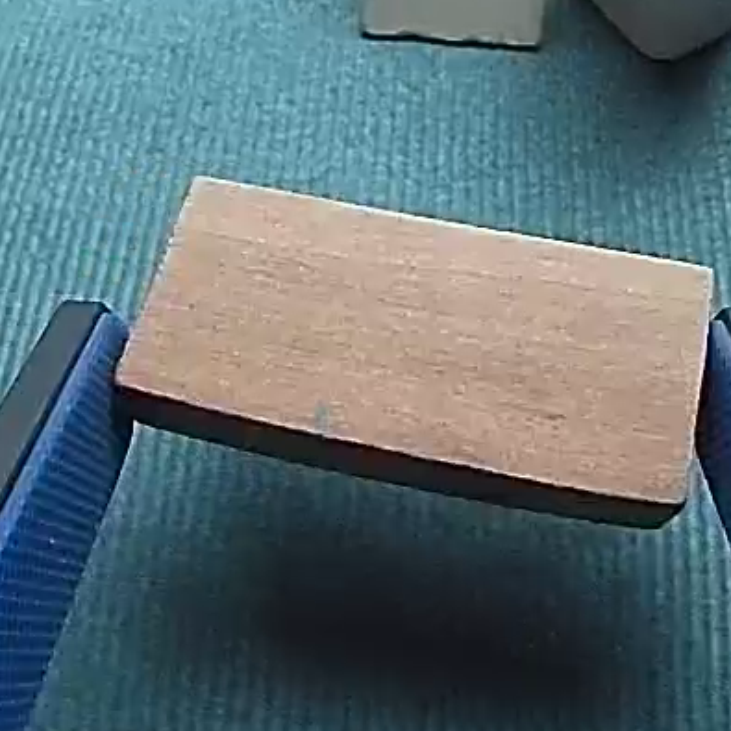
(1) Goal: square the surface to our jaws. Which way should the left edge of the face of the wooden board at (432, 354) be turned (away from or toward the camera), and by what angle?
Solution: turn it toward the camera by 1 deg
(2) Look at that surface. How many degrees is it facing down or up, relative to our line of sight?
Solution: up by 24 deg
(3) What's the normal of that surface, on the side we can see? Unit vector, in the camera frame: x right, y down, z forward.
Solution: x=-0.04, y=-0.39, z=-0.92
